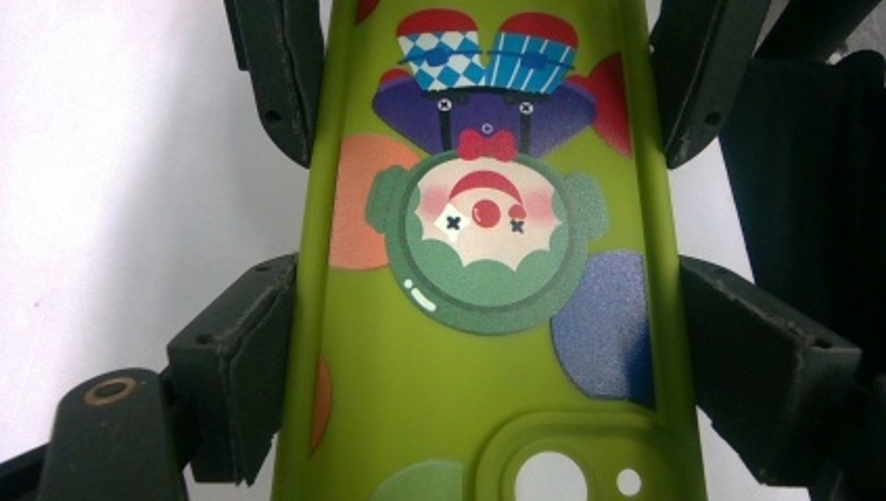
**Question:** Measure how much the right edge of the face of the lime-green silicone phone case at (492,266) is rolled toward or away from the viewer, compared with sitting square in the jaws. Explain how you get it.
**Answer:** Normal (right, down, forward): (0.02, -0.28, -0.96)
Line between the fingertips: (1.00, 0.00, 0.00)
Result: away from the viewer by 1 deg

